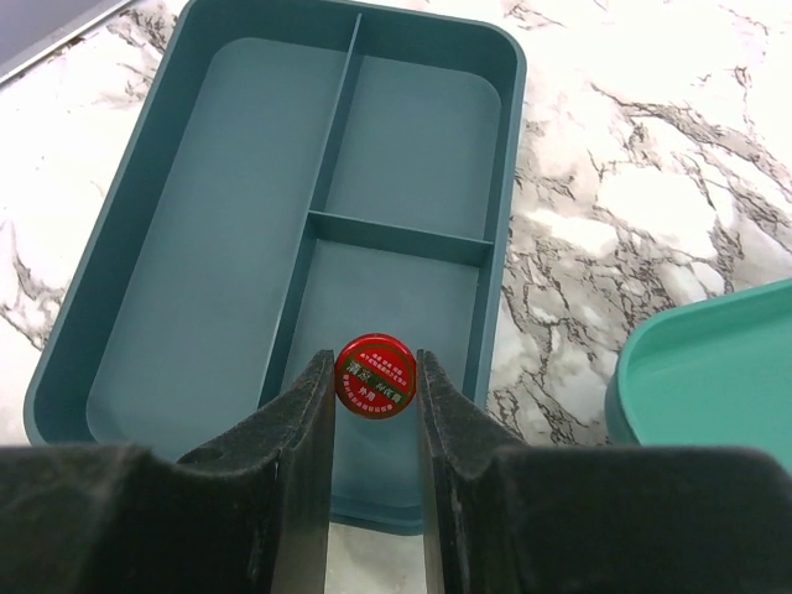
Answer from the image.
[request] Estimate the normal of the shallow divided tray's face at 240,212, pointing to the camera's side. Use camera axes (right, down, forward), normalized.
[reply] (0.03, -0.30, -0.95)
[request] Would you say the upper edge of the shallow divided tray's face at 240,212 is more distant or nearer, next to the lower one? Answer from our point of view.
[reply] More distant.
